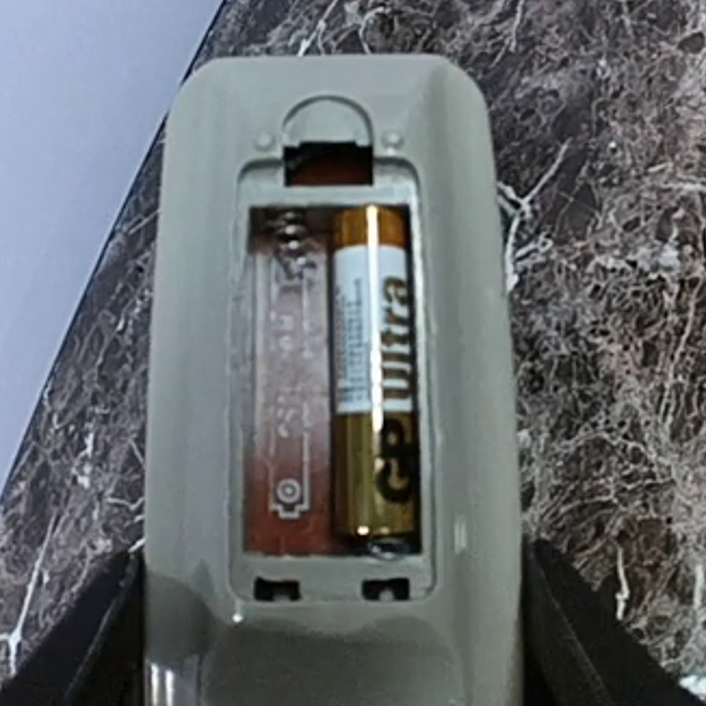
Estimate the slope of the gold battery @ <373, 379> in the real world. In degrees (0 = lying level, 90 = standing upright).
14 degrees
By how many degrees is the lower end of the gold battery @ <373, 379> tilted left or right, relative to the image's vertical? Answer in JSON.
{"direction": "none", "degrees": 0}
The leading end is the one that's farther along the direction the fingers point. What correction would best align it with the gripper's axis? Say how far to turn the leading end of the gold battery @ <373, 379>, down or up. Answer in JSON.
{"turn": "down", "degrees": 44}
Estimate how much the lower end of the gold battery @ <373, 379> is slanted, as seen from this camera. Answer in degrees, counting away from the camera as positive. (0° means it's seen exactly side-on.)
-8
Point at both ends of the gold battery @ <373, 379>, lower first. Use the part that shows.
<373, 552> and <371, 206>
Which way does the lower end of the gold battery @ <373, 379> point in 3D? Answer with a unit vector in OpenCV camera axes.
[0.00, 0.99, -0.16]
